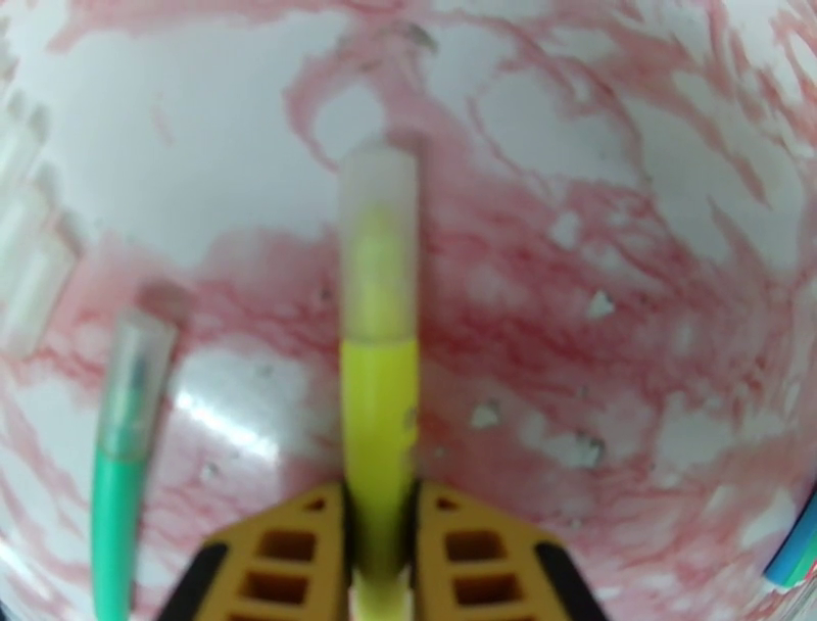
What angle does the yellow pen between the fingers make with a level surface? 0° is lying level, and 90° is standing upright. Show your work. Ends: lower (379, 620); upper (382, 143)
Axis, upper to lower (right, down, forward): [-0.01, 1.00, 0.02]
Up: [0.04, 0.13, -0.99]
Result: 6°
